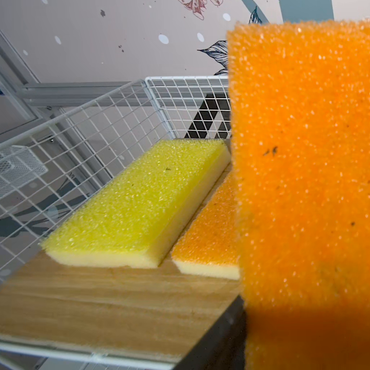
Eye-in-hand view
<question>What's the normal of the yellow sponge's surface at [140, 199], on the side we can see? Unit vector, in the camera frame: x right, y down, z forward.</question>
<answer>(-0.37, -0.75, -0.56)</answer>
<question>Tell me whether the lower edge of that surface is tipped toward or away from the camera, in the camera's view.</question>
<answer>toward the camera</answer>
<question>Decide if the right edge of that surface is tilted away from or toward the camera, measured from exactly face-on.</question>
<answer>toward the camera</answer>
